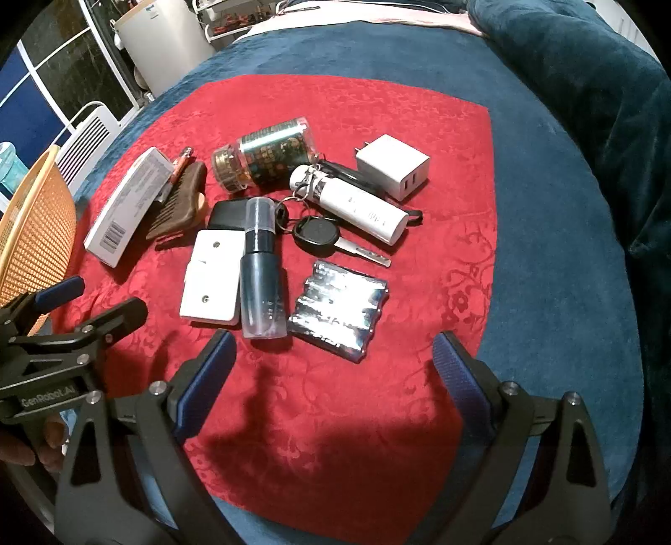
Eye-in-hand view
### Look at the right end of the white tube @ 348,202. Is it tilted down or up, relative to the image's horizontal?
down

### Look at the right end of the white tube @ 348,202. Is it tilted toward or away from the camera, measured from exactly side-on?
toward the camera

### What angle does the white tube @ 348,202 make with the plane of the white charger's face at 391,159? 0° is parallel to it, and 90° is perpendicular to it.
1 degree

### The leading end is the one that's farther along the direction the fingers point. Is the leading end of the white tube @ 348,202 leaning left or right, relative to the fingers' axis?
left

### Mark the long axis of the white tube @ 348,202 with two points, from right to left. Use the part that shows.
402,233 and 292,173

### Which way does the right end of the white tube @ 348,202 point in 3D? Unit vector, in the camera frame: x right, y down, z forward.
[0.78, 0.54, -0.33]

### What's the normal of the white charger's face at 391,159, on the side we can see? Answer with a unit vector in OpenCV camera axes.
[-0.16, -0.37, -0.92]

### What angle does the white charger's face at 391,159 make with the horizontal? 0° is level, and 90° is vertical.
5 degrees

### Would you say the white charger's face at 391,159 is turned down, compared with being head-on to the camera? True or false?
false

